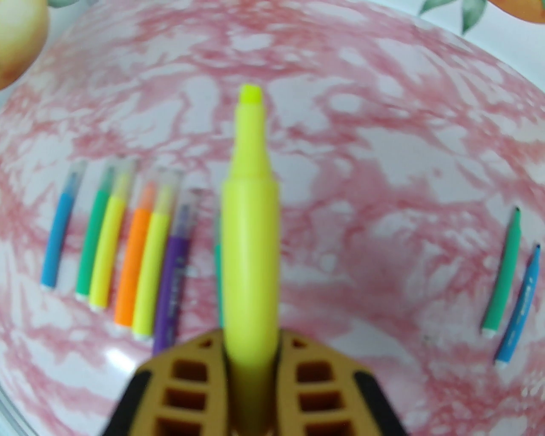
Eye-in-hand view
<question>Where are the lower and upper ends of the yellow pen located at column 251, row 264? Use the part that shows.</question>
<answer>column 252, row 435 and column 251, row 84</answer>
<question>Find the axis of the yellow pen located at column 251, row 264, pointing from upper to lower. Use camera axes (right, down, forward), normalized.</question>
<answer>x=0.01, y=1.00, z=-0.03</answer>
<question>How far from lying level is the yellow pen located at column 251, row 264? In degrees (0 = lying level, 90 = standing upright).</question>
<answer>17 degrees</answer>
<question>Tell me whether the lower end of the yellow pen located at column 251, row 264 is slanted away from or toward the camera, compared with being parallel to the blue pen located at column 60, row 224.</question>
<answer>Away</answer>
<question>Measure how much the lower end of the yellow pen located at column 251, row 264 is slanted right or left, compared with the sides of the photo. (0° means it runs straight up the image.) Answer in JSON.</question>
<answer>{"direction": "none", "degrees": 0}</answer>
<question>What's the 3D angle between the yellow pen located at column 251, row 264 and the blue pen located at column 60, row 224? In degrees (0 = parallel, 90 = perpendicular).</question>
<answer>20 degrees</answer>
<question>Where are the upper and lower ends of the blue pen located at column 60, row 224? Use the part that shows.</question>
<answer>column 81, row 160 and column 46, row 289</answer>
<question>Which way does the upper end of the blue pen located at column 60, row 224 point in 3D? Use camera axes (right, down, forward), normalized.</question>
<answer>x=0.06, y=-0.93, z=0.37</answer>
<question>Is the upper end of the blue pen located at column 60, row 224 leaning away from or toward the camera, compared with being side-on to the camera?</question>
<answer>Away</answer>
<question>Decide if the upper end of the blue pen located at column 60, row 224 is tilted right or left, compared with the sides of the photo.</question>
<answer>Right</answer>
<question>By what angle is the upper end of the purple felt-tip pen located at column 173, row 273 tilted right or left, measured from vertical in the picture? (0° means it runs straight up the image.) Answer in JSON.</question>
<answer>{"direction": "right", "degrees": 9}</answer>
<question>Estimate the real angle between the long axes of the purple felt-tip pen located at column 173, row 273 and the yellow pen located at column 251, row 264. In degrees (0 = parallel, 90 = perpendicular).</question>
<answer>20 degrees</answer>
